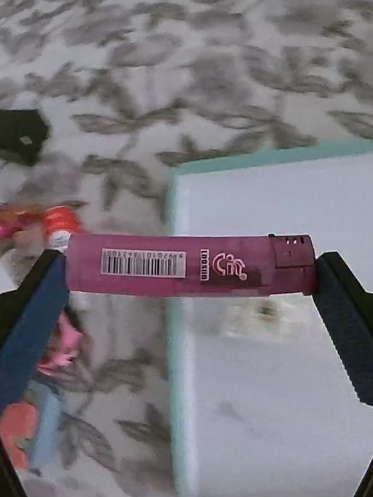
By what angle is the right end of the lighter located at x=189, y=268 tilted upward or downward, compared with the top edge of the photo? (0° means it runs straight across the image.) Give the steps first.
Ends: right x=317, y=269; left x=62, y=258
Result: 2 deg downward
